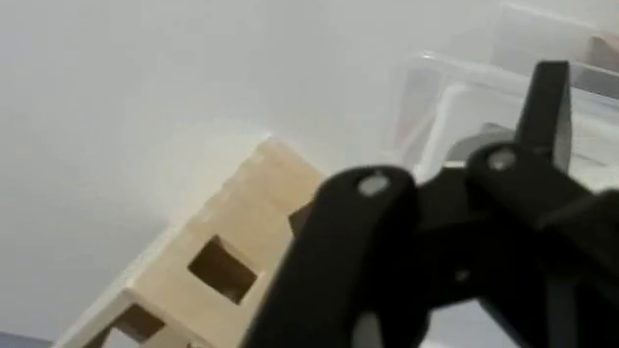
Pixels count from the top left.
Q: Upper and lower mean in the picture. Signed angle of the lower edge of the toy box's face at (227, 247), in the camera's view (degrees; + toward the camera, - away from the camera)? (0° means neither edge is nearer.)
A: 28
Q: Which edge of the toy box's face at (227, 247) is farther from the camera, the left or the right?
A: Right
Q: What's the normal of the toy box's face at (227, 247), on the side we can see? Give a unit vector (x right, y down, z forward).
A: [0.48, -0.48, -0.73]
